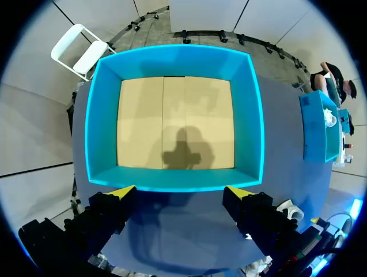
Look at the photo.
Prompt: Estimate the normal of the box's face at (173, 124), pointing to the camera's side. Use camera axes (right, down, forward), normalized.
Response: (0.03, -0.02, -1.00)

